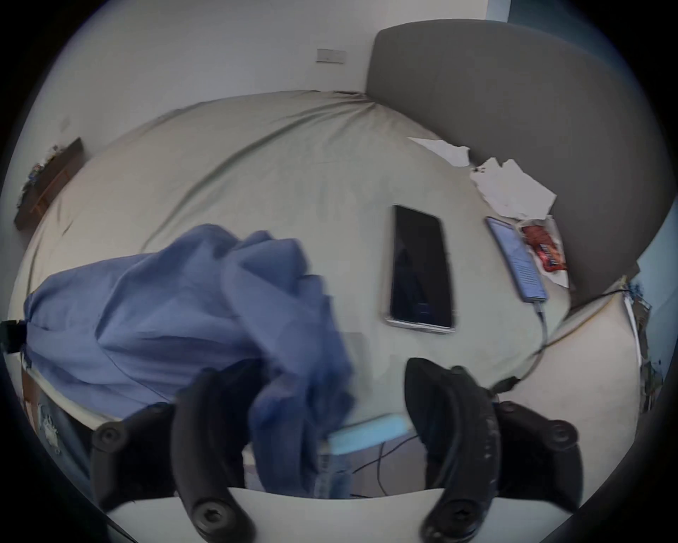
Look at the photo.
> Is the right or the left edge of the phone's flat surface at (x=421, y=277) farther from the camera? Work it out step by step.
Normal (right, down, forward): [0.13, -0.55, -0.82]
Result: Right.
